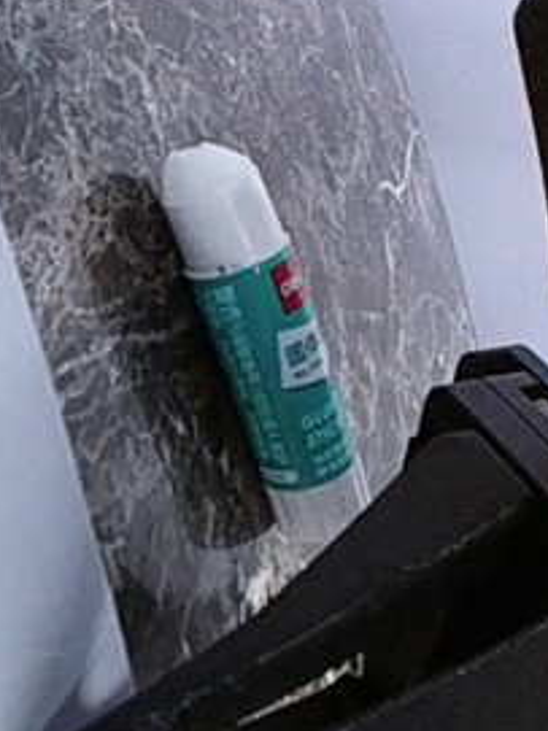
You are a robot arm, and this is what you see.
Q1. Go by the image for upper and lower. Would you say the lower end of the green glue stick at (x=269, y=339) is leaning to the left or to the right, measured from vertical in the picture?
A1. to the right

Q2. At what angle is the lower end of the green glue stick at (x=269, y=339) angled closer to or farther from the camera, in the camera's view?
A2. farther from the camera by 20°

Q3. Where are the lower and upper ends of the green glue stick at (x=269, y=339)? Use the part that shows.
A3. (x=329, y=540) and (x=196, y=143)

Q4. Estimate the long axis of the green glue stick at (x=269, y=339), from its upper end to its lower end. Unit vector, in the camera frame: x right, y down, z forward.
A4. [0.29, 0.89, 0.35]

